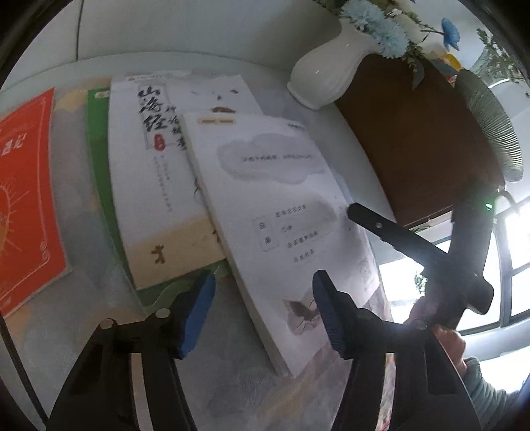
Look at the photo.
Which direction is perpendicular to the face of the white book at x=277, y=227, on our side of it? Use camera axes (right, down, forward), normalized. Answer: (0.51, -0.36, -0.79)
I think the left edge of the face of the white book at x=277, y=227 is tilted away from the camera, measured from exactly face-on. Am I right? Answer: no
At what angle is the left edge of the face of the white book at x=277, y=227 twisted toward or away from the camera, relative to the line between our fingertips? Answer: 29 degrees toward the camera
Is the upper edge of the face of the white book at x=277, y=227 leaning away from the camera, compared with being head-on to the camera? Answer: yes
